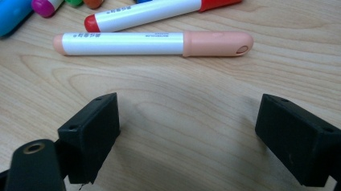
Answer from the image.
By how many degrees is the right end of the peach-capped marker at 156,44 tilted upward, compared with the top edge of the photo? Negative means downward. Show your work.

Ends: right 252,44; left 53,44
Result: 0

